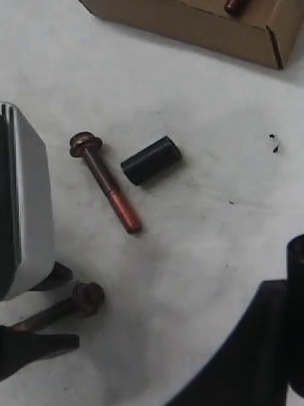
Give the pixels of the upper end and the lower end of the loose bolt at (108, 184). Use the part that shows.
(77, 133) and (137, 233)

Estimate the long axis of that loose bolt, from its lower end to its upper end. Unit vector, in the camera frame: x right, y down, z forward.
(-0.48, -0.81, 0.34)

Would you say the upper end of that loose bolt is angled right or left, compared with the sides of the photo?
Left

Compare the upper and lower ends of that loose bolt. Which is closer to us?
The lower end

